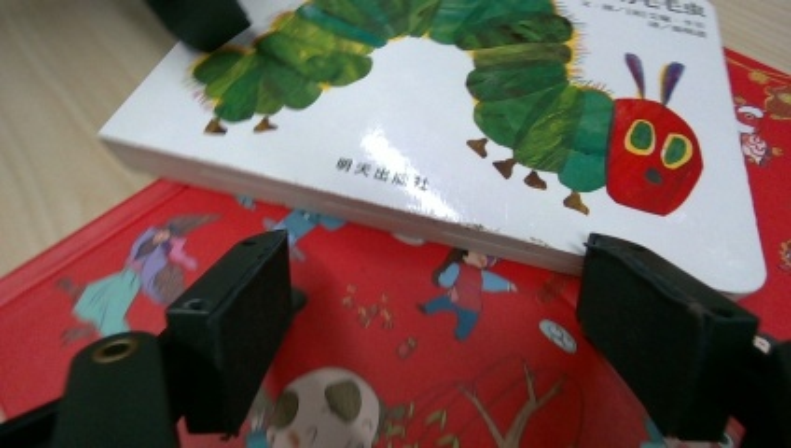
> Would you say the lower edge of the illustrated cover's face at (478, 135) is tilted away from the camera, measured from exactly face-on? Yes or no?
no
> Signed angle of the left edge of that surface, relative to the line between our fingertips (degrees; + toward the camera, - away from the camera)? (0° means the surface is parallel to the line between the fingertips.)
1
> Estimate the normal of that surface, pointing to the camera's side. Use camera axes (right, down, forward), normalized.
[0.02, -0.50, -0.87]
